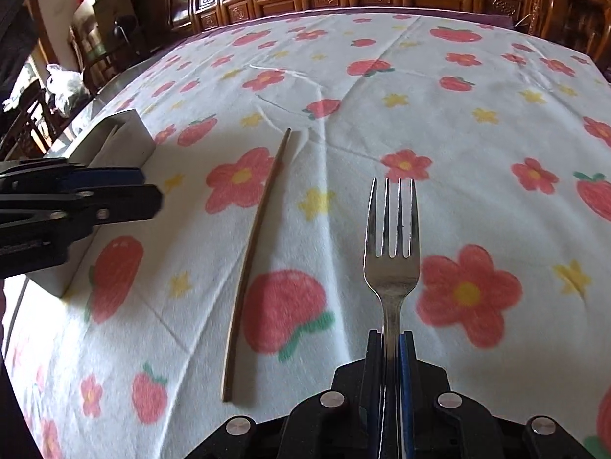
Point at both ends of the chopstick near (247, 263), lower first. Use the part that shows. (225, 402) and (289, 128)
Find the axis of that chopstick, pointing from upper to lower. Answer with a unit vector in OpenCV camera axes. [-0.14, 0.82, -0.56]
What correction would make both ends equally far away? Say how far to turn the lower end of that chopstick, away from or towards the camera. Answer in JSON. {"turn": "away", "degrees": 32}
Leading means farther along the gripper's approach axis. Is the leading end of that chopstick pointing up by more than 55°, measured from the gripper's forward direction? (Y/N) N
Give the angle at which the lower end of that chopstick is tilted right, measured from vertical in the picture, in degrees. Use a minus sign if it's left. -13
